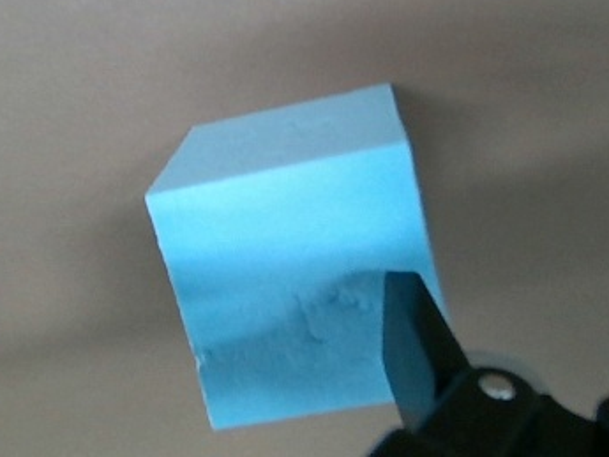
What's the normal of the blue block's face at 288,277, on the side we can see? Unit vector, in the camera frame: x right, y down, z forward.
[-0.04, 0.37, -0.93]
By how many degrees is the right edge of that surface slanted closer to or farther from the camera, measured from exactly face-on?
4° closer
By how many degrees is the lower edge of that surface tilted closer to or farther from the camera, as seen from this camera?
25° farther
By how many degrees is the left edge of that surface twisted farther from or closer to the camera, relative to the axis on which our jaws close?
9° farther
